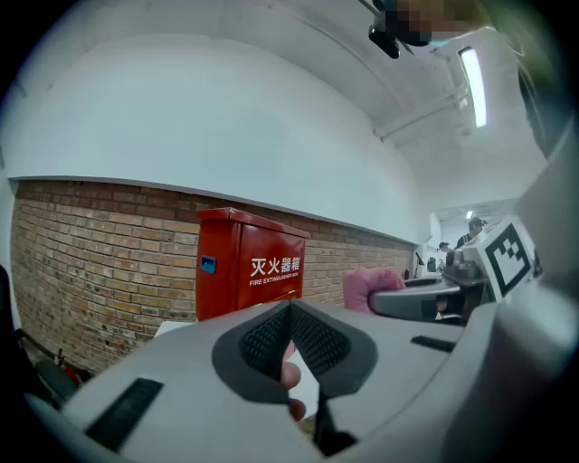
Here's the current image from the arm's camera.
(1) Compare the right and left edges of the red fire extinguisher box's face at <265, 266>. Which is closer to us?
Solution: left
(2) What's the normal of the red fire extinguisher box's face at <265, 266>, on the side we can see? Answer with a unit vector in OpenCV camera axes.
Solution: [0.82, 0.00, -0.57]
